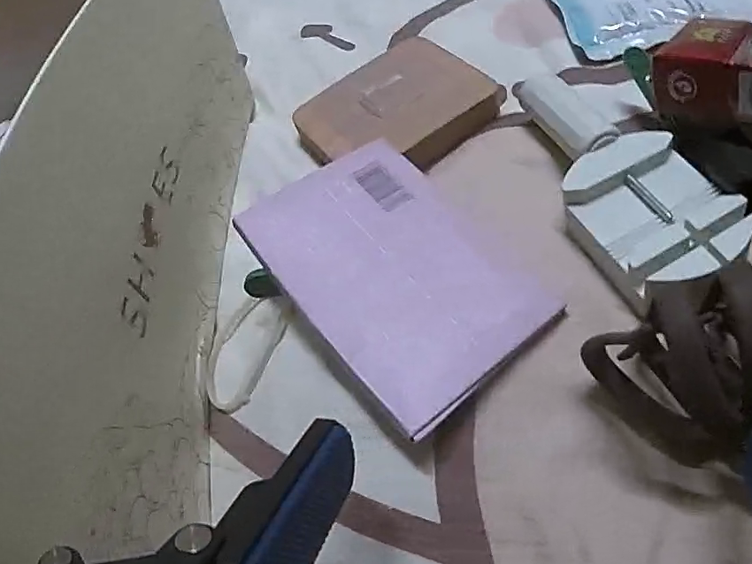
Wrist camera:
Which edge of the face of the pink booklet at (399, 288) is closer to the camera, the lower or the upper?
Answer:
The lower edge.
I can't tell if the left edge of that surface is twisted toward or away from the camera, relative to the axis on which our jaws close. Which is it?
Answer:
Toward the camera.
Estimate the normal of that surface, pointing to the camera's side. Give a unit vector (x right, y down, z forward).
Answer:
(-0.01, -0.56, -0.83)
